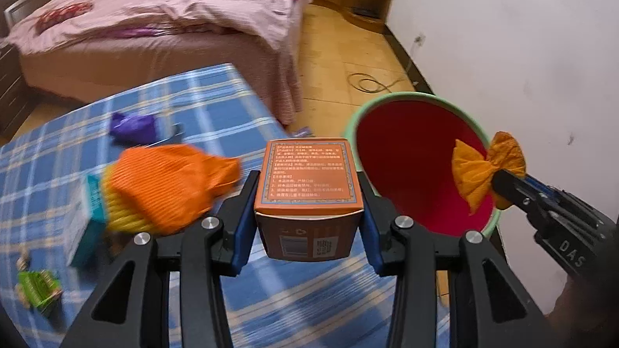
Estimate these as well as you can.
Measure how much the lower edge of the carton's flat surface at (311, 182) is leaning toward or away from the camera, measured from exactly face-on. toward by 43°
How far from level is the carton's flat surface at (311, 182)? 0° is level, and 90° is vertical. 10°
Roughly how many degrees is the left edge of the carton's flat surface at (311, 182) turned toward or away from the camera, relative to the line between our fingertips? 0°
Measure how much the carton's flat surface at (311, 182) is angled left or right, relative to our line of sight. right by 1°
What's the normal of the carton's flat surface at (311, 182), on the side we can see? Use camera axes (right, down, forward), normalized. x=0.01, y=-0.71, z=-0.71
